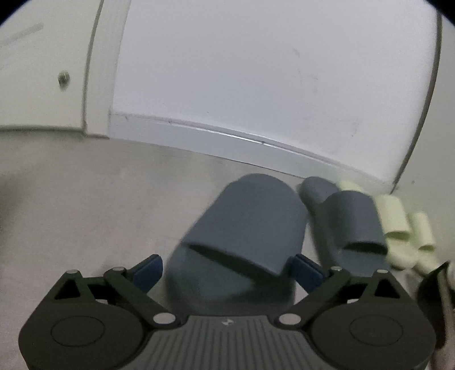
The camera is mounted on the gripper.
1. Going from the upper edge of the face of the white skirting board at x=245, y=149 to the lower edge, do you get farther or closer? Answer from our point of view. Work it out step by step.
Normal (right, down, forward): [0.01, 0.38, -0.92]
Result: Farther
